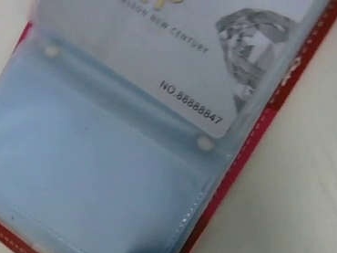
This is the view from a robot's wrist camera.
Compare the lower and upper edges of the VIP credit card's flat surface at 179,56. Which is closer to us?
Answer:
the lower edge
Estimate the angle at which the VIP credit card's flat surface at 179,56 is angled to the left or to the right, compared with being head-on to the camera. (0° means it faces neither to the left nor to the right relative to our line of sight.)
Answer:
16° to the left
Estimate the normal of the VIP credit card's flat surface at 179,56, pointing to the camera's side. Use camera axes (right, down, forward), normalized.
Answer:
[-0.30, -0.09, -0.95]
